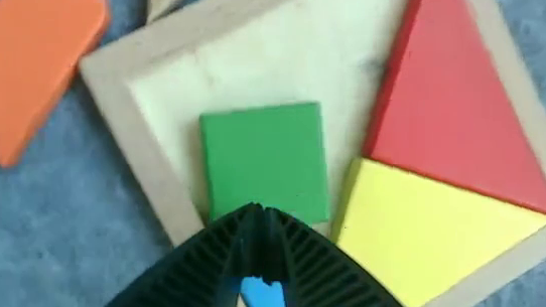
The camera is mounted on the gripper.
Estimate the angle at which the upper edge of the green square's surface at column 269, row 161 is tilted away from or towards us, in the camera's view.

towards by 4°

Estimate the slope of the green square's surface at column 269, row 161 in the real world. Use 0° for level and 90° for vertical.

1°

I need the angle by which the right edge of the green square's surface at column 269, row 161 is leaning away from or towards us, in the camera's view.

away by 6°

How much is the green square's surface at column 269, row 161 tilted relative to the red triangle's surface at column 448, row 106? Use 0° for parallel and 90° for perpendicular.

3°

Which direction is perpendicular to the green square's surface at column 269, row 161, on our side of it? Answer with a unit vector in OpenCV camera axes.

[0.11, 0.05, -0.99]

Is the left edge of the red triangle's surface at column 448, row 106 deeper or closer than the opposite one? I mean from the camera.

closer

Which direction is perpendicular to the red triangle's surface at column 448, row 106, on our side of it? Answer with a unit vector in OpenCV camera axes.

[0.15, 0.03, -0.99]

